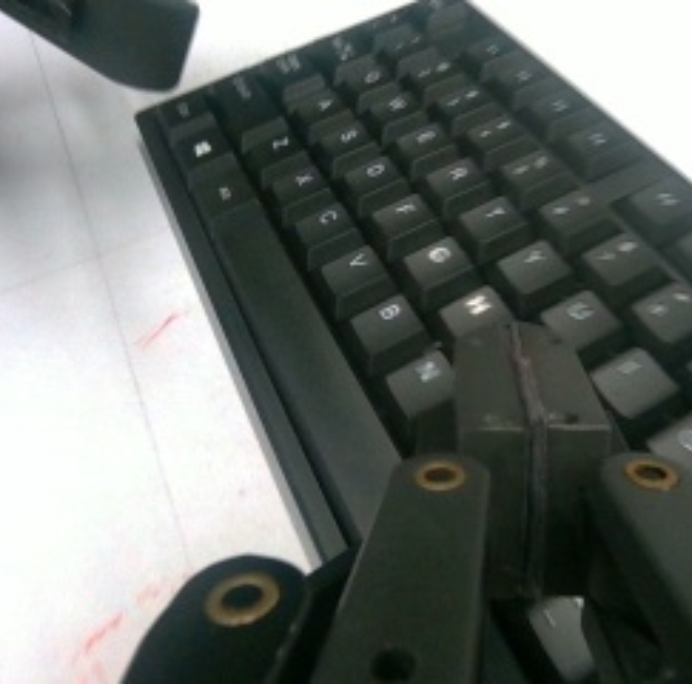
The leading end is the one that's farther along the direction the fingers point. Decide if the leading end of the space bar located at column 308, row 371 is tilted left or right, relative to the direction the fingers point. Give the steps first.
Ends: upper column 230, row 212; lower column 385, row 525
Axis, lower to upper (right, down, forward): x=-0.39, y=-0.71, z=0.59
Fingers: x=0.16, y=-0.31, z=0.94
Result: Left.
